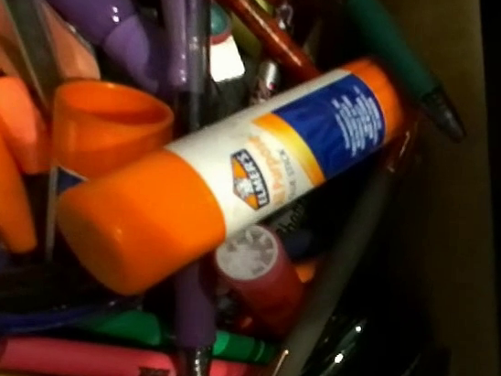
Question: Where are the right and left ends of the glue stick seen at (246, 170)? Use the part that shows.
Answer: (395, 90) and (79, 260)

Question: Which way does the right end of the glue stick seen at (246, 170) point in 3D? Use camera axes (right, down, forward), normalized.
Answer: [0.76, -0.47, 0.45]

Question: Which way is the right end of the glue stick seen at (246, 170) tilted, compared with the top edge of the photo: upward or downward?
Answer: Up

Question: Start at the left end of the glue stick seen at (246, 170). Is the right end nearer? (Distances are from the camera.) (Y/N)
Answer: N

